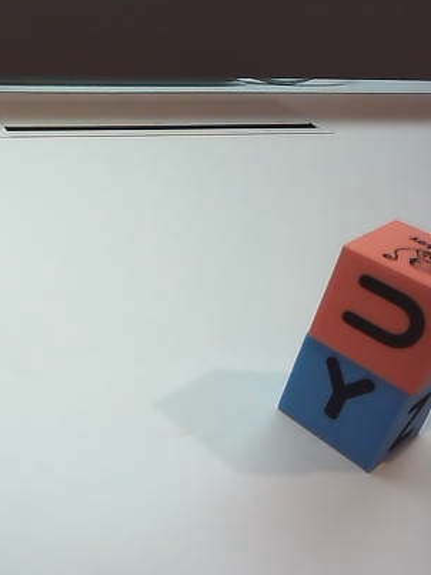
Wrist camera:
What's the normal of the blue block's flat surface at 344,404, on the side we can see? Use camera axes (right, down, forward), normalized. [-0.61, 0.28, -0.74]
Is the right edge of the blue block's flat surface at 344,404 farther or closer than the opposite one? Closer.
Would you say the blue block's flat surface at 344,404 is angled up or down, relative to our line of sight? Down.
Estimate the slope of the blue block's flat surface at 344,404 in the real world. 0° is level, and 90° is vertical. 90°.
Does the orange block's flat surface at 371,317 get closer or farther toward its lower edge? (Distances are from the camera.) Farther.
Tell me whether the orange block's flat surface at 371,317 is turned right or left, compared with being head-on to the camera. Left.
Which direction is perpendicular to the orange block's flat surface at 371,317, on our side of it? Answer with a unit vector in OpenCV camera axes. [-0.61, 0.28, -0.74]
